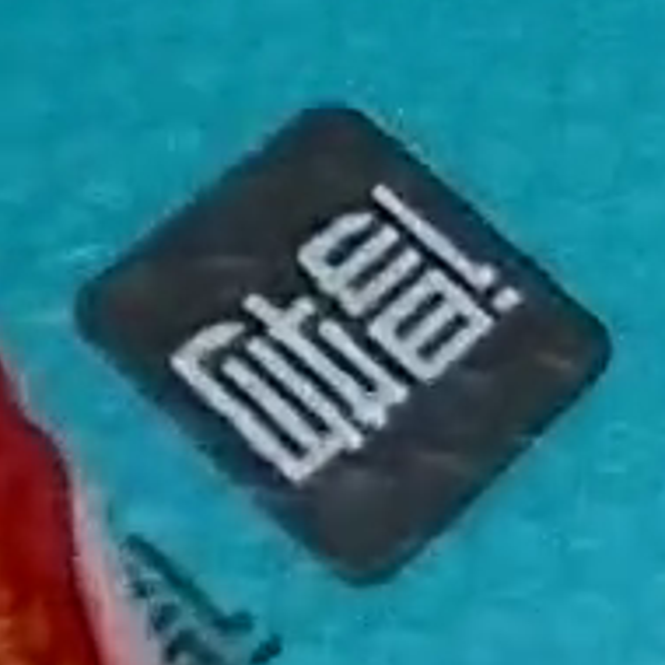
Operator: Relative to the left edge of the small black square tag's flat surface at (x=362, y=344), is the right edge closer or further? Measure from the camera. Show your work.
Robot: Normal (right, down, forward): (0.21, -0.52, -0.83)
Result: Further.
